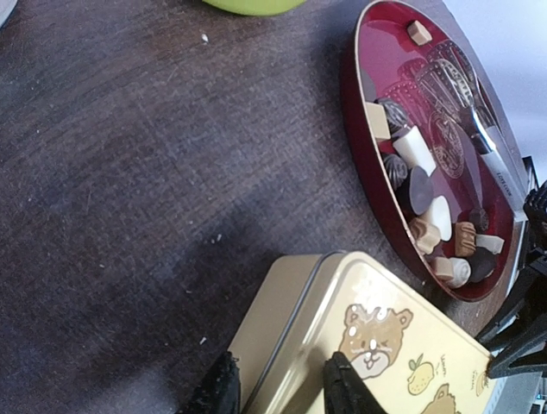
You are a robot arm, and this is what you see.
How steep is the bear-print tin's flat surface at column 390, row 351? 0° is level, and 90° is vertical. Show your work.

Normal (right, down, forward): x=0.43, y=-0.13, z=-0.89
Up: x=0.46, y=-0.15, z=-0.88
Result: 2°.

